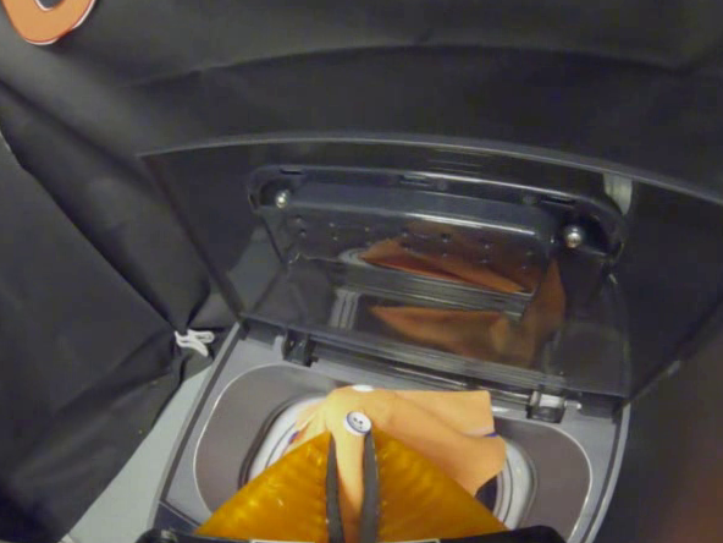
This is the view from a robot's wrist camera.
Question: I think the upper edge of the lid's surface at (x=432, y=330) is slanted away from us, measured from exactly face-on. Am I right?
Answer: No.

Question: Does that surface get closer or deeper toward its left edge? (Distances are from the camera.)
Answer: Deeper.

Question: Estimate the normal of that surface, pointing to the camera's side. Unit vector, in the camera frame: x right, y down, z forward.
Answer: (-0.34, 0.71, -0.62)

